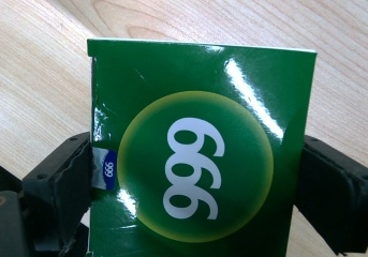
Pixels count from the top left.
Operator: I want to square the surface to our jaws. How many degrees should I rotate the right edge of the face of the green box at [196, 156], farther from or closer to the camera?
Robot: Turn it 3 deg farther from the camera.
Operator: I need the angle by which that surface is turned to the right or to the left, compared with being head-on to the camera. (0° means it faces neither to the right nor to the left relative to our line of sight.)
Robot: 4 deg right.
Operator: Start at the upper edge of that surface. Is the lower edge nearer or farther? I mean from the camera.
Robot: Farther.
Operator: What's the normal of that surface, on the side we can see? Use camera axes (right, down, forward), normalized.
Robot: x=0.02, y=0.19, z=-0.98
